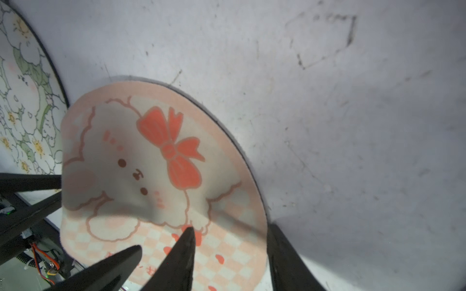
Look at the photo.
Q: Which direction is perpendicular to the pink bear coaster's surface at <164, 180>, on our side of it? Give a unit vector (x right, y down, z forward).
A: (-0.28, 0.28, -0.92)
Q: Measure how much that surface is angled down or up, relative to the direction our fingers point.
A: up by 10 deg
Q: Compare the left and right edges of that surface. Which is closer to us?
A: right
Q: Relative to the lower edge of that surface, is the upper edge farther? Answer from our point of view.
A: no
